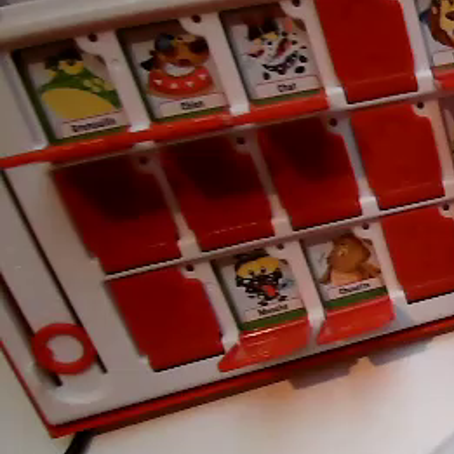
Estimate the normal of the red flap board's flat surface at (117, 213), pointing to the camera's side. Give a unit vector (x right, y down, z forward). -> x=-0.18, y=0.22, z=-0.96
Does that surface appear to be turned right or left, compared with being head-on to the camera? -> Left.
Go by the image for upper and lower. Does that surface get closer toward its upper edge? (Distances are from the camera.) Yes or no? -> Yes.
